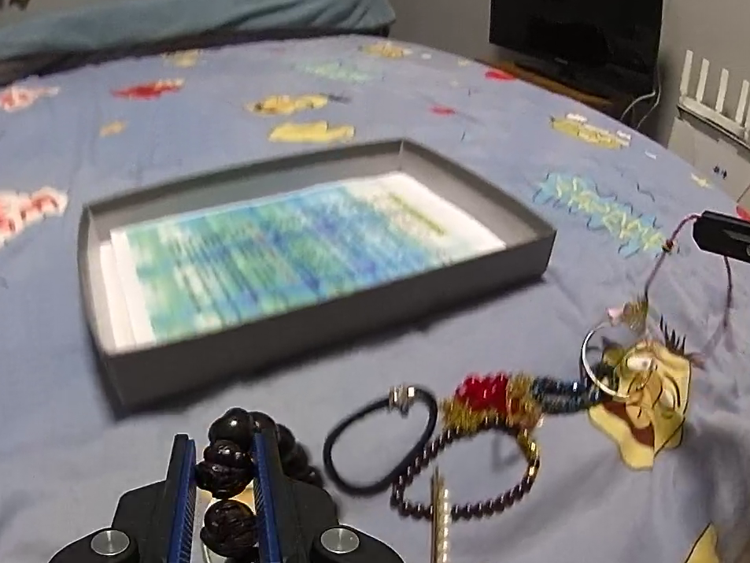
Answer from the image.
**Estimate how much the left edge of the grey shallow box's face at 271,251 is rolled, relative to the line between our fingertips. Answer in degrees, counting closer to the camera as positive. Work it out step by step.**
Normal (right, down, forward): [0.09, -0.81, -0.59]
Line between the fingertips: [0.95, 0.02, 0.31]
Result: -7

